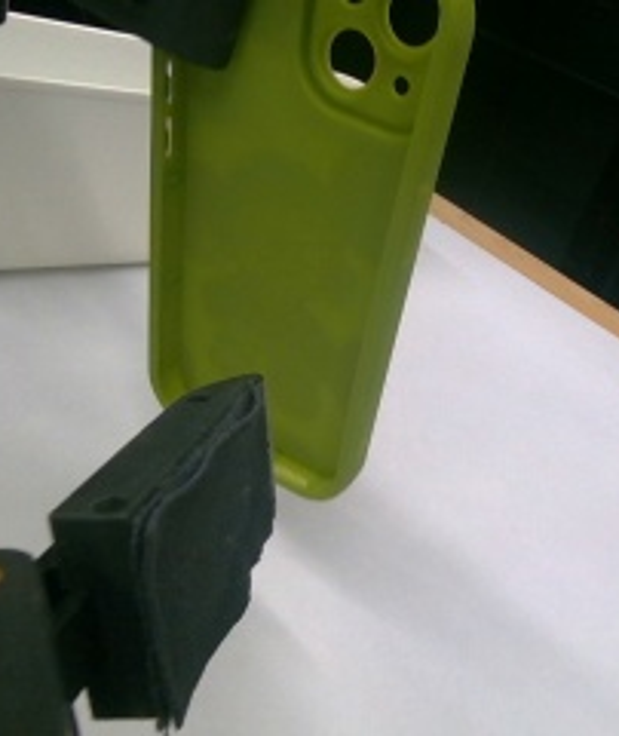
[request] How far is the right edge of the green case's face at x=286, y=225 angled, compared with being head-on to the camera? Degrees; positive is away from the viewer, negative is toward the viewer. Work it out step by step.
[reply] Normal (right, down, forward): (-0.56, 0.36, -0.75)
Result: -37
